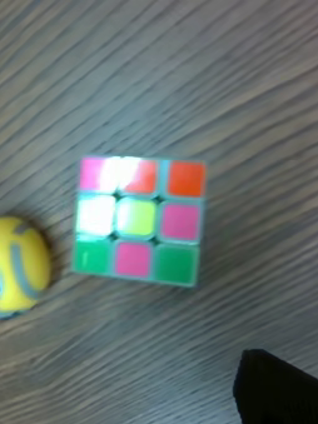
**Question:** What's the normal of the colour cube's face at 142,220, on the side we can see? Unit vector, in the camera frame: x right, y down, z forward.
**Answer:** x=0.02, y=0.05, z=-1.00

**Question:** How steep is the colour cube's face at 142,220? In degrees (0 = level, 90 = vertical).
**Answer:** 1 deg

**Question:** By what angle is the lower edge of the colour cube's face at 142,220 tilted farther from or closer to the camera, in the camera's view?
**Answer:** Farther by 4 deg

